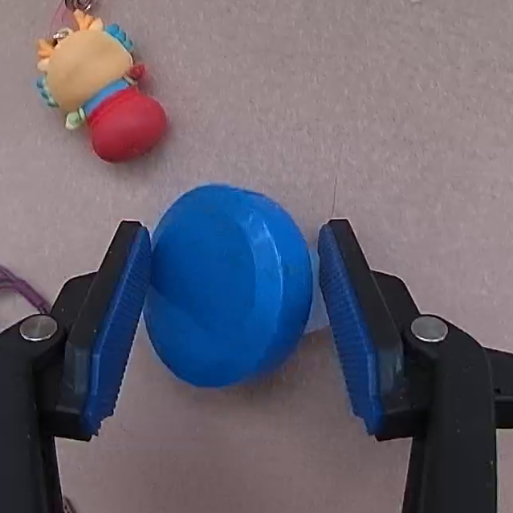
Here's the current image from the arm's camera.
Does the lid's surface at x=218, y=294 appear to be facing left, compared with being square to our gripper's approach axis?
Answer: Yes.
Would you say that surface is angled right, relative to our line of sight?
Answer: No.
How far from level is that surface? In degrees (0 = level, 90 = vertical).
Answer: 18°.
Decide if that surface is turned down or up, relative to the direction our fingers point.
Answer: Up.
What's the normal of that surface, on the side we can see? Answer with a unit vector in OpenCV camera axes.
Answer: [-0.53, 0.03, -0.85]
